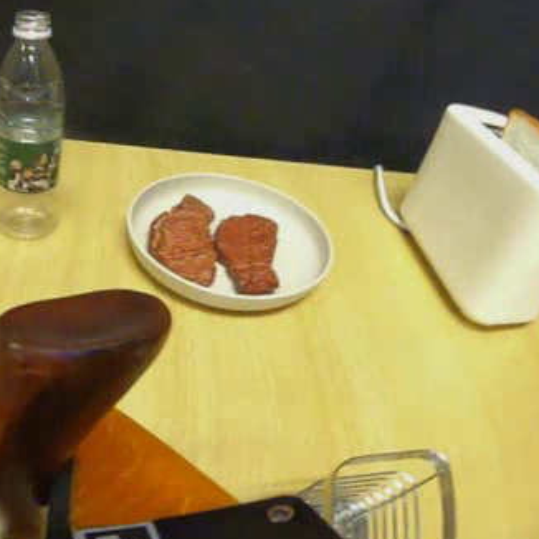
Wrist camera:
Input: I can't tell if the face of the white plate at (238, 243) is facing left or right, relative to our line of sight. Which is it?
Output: right
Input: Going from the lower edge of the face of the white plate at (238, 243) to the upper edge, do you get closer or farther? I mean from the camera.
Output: farther
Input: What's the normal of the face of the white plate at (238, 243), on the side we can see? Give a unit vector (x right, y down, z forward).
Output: (0.30, -0.72, -0.63)
